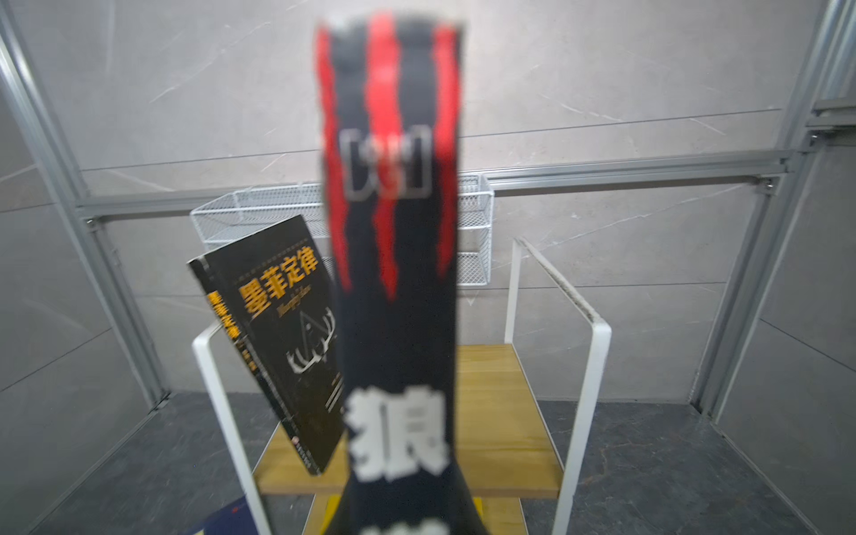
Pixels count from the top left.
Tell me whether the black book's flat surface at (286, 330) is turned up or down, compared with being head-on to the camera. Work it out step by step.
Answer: Normal (right, down, forward): [0.94, -0.25, -0.25]
Result: Up
